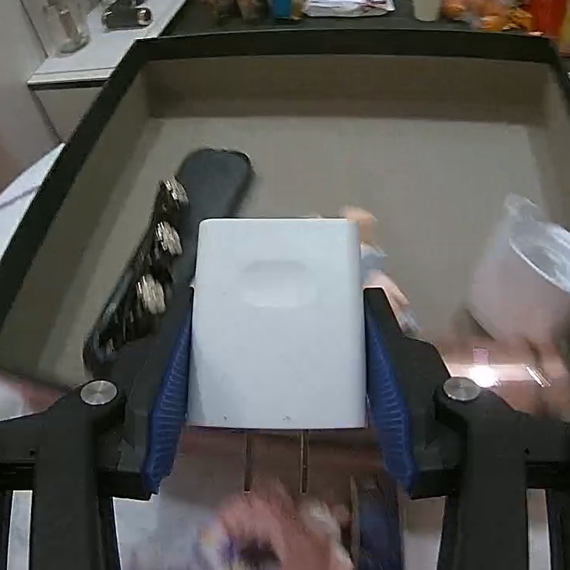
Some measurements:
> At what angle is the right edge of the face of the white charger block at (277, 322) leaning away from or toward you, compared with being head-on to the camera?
3° toward me.
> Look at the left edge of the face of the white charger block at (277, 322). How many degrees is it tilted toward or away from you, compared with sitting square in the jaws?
4° away from me.
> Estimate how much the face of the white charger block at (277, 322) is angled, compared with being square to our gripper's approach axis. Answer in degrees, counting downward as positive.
-41
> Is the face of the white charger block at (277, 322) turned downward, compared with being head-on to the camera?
No.
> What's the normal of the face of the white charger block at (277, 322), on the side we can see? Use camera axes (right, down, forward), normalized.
[-0.04, -0.25, -0.97]
